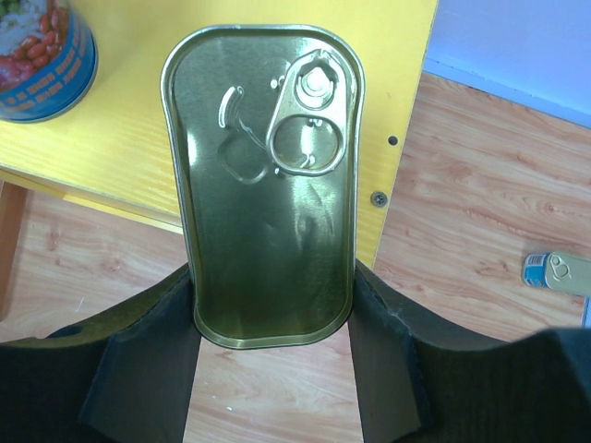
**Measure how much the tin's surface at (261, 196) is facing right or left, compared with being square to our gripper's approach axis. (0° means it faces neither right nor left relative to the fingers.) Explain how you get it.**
Normal (right, down, forward): (0.10, 0.28, -0.96)
Fingers: (0.00, -0.77, 0.64)
Result: right by 6°

